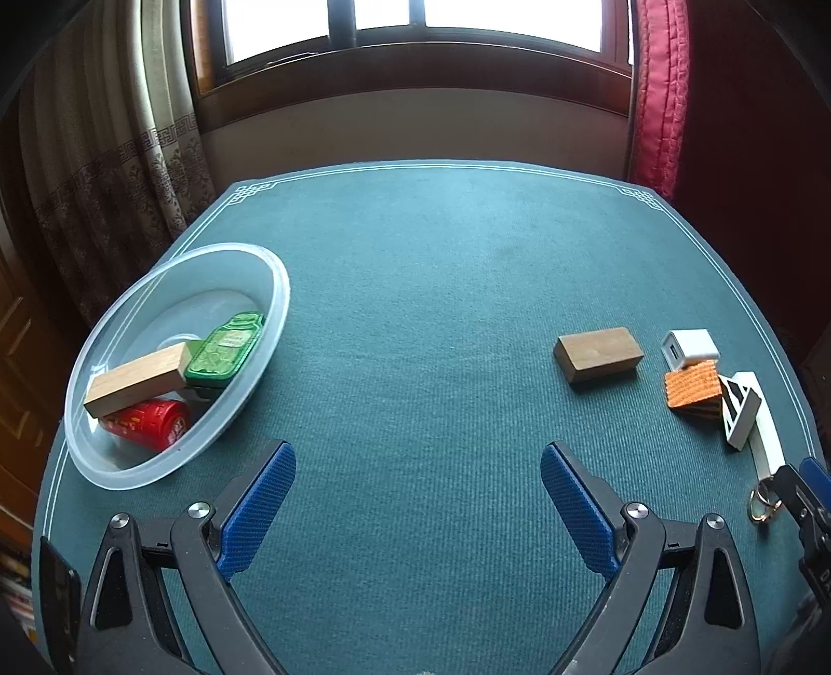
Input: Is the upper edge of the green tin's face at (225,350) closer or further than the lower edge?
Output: further
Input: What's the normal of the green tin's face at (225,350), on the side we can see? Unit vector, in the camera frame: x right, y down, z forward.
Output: [-0.04, -0.78, -0.62]
